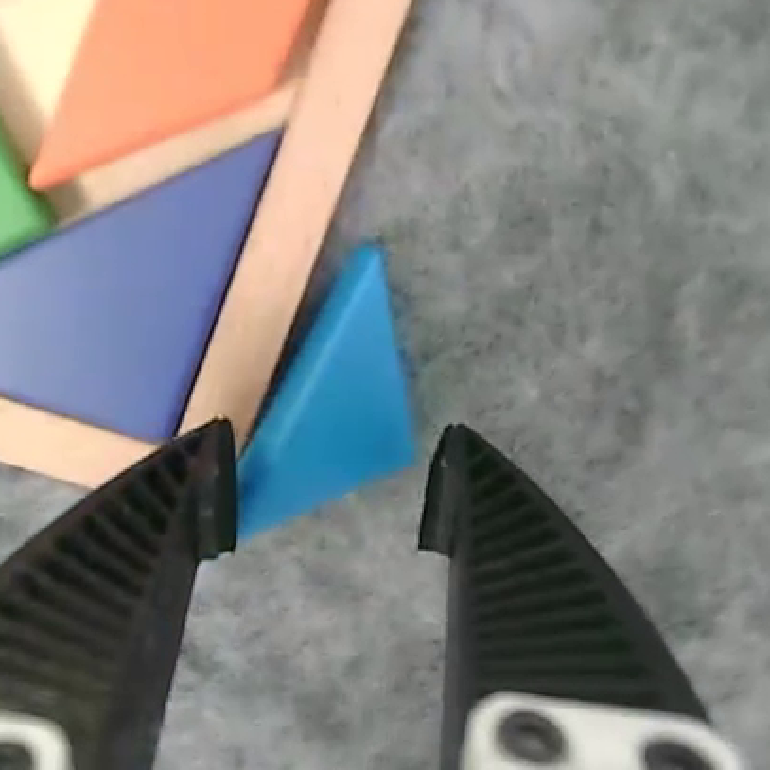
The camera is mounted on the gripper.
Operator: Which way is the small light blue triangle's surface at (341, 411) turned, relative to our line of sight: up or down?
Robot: down
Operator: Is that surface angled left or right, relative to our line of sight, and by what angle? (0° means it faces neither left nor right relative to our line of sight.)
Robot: right by 13 deg
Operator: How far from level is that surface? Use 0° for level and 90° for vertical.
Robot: 8 deg
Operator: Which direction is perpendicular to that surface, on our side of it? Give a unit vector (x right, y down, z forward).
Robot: x=0.27, y=0.27, z=-0.92
